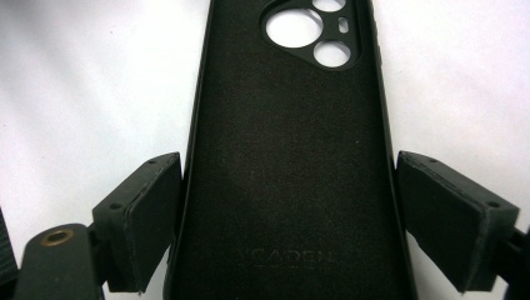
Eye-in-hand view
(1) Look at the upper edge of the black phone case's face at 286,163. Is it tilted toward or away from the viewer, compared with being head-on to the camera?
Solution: Away.
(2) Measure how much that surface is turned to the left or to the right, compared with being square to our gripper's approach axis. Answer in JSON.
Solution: {"direction": "left", "degrees": 4}
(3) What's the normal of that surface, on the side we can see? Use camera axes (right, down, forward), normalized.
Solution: x=-0.04, y=-0.44, z=-0.90
